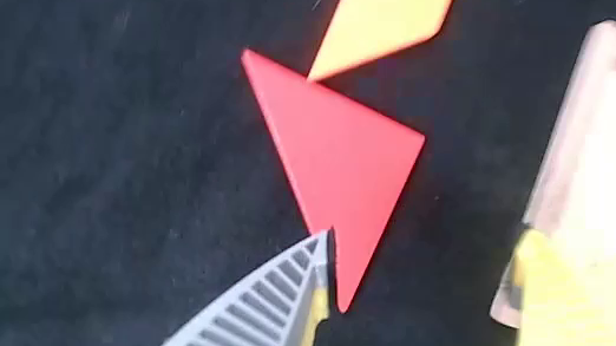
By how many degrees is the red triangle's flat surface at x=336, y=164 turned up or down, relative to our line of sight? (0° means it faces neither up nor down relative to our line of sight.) 0 degrees
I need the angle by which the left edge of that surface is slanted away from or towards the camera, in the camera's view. 5 degrees towards
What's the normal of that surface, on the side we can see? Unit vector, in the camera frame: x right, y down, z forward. [0.04, 0.02, -1.00]
